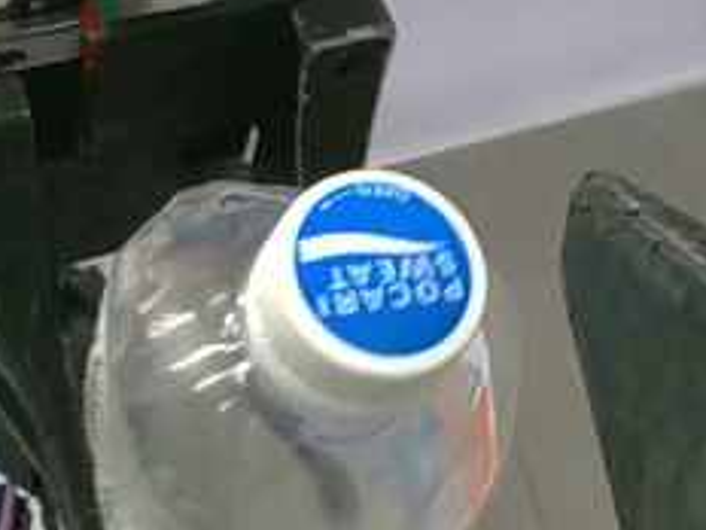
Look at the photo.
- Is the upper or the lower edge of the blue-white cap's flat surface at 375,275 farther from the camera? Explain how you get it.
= Normal (right, down, forward): (0.19, -0.31, -0.93)
Result: upper
